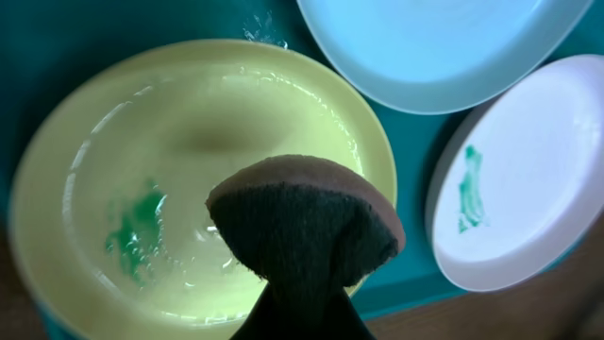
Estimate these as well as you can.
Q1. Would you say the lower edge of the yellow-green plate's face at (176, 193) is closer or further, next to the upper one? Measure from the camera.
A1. Further.

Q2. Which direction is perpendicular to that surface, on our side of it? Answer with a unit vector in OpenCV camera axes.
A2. x=0.30, y=0.38, z=-0.87

